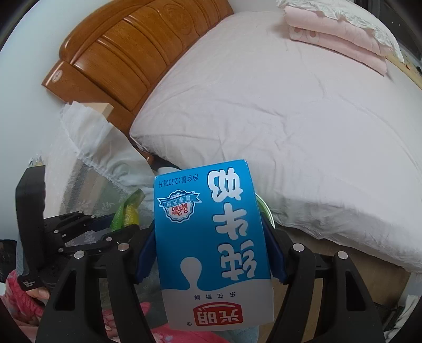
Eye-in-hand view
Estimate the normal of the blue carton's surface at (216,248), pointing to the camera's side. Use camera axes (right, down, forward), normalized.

(-0.13, -0.43, -0.89)

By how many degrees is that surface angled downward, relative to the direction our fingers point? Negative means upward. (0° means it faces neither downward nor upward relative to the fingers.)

-40

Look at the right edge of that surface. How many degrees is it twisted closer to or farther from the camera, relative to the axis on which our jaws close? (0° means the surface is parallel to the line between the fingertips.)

8° closer

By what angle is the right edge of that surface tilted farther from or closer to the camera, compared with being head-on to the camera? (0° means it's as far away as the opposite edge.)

5° closer

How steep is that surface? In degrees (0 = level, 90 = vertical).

11°

